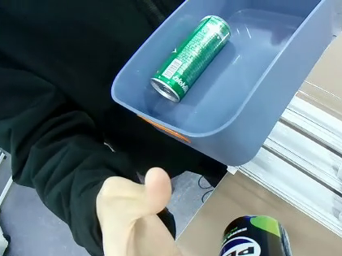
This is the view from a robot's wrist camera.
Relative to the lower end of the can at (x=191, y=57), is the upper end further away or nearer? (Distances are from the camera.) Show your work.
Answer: Ends: upper (x=224, y=20); lower (x=161, y=94)
Axis, lower to upper (right, down, forward): x=0.57, y=-0.80, z=0.16
Result: Further away
